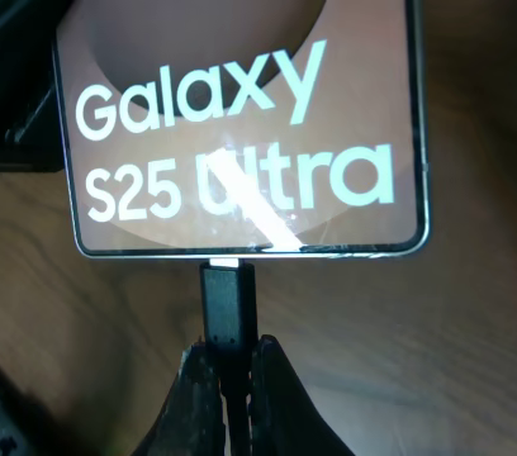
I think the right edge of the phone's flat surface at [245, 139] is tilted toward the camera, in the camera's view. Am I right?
yes
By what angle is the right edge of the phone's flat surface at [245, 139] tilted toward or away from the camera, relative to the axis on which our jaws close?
toward by 21 deg
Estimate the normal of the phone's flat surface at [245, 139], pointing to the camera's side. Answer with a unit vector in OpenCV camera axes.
[-0.27, 0.12, -0.95]
